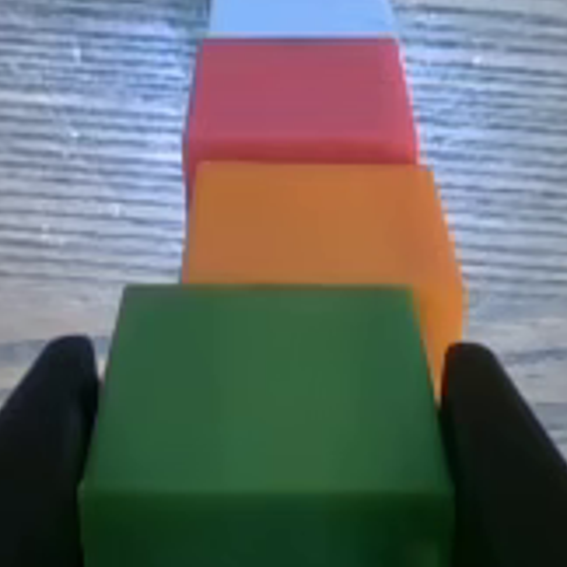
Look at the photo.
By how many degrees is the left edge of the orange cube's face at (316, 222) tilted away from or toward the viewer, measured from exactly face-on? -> 2 degrees toward
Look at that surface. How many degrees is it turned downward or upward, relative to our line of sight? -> 52 degrees up
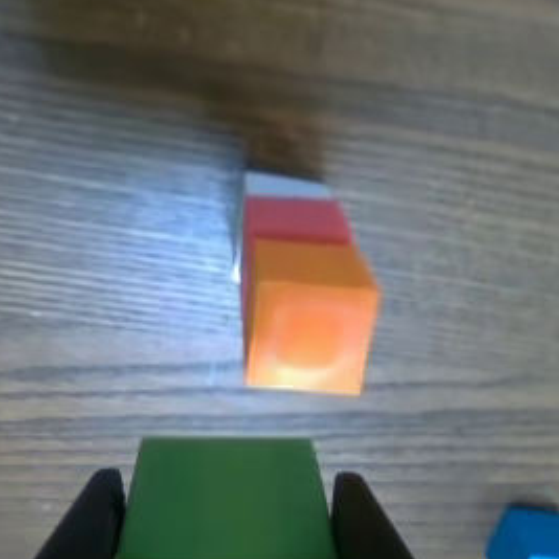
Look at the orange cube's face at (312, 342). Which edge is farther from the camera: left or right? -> right
